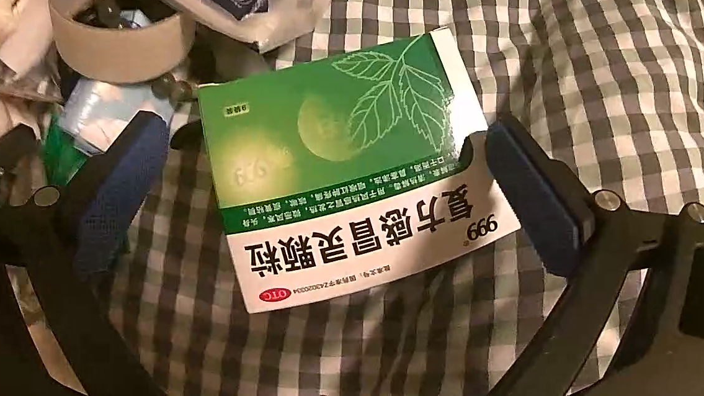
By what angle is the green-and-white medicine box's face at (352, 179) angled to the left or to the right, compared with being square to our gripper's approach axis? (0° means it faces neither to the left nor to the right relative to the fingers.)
3° to the left

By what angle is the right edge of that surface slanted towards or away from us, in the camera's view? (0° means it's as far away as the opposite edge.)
1° away from us

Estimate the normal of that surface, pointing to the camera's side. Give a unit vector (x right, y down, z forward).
[0.03, 0.02, -1.00]

